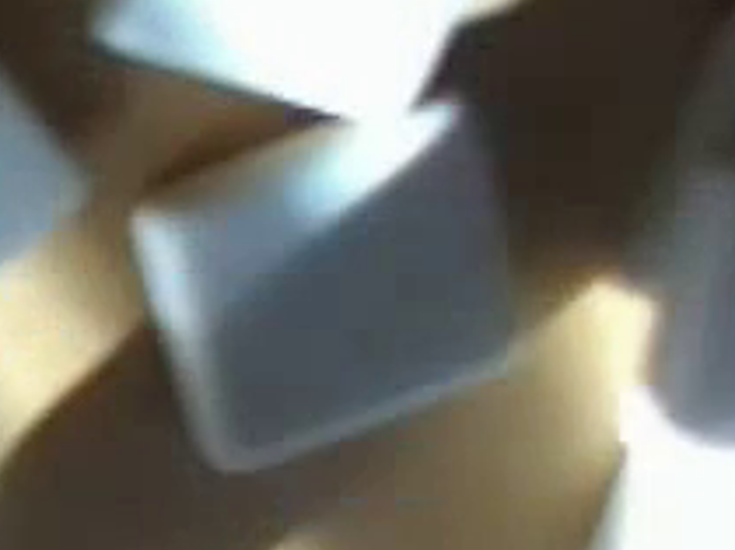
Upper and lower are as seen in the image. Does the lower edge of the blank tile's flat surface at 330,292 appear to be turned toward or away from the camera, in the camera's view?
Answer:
away
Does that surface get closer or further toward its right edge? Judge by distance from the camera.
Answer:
further
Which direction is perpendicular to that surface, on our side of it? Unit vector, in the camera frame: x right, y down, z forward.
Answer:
[0.47, 0.33, -0.82]
